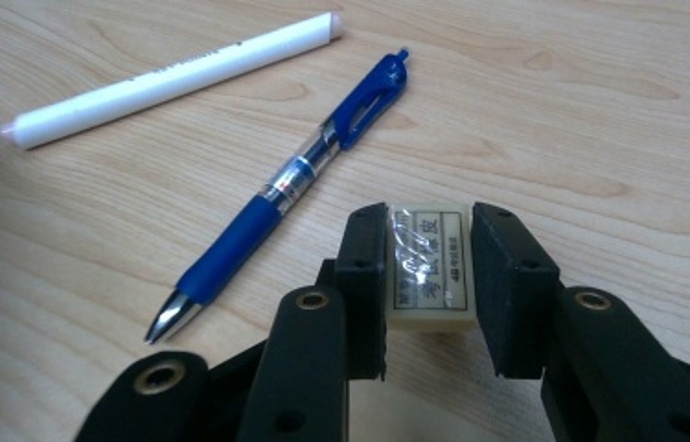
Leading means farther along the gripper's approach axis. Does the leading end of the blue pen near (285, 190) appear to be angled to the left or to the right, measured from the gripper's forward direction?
right
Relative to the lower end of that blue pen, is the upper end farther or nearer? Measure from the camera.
farther
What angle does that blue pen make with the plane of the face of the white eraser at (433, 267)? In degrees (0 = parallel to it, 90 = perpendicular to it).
2 degrees
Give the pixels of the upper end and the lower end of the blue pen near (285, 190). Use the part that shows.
(410, 53) and (147, 342)
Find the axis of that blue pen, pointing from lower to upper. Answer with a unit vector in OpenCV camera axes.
x=0.57, y=-0.73, z=0.37
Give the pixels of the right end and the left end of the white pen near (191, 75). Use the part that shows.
(340, 23) and (4, 138)
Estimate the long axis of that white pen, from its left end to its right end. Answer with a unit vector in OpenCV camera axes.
x=0.90, y=-0.41, z=0.11
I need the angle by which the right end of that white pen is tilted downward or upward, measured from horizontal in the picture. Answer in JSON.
{"direction": "up", "degrees": 19}
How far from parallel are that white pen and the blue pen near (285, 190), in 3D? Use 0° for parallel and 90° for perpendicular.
31 degrees
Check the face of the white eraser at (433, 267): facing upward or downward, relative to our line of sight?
up
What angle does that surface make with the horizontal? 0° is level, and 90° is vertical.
3 degrees
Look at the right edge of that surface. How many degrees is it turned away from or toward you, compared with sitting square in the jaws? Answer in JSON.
{"direction": "none", "degrees": 0}
